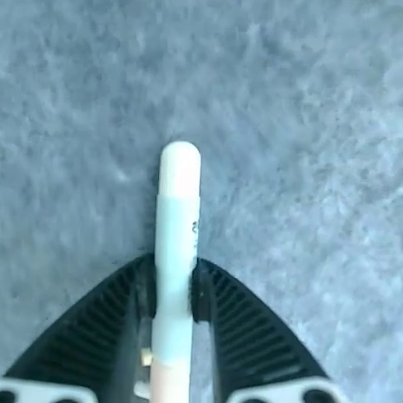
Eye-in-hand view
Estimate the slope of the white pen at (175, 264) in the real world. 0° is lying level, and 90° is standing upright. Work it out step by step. Ends: upper (182, 141); lower (167, 402)
Axis, lower to upper (right, down, forward): x=0.07, y=-0.98, z=-0.19
Up: x=0.03, y=0.25, z=-0.97
Result: 4 deg.
